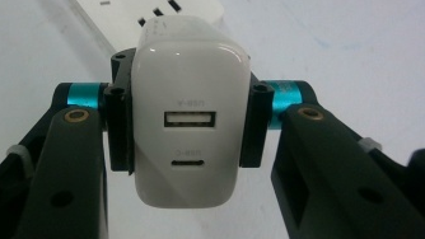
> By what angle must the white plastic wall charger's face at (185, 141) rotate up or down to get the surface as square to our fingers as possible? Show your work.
Normal (right, down, forward): x=0.17, y=0.44, z=-0.88
Fingers: x=-0.19, y=-0.42, z=0.89
Result: Turn it up by 2 degrees
